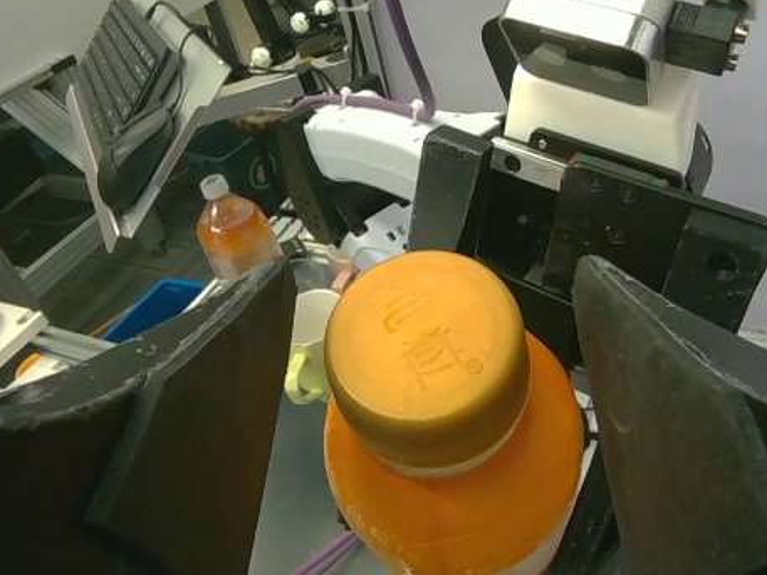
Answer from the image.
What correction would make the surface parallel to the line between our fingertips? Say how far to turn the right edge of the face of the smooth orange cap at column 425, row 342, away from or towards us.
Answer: Turn it 8 deg away from us
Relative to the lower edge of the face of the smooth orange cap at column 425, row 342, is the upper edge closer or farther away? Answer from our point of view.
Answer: Farther away
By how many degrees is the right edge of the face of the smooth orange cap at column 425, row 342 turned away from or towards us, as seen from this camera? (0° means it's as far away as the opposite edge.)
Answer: 10 deg towards
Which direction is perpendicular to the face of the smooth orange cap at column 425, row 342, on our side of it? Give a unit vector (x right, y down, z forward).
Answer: [-0.21, -0.48, -0.85]
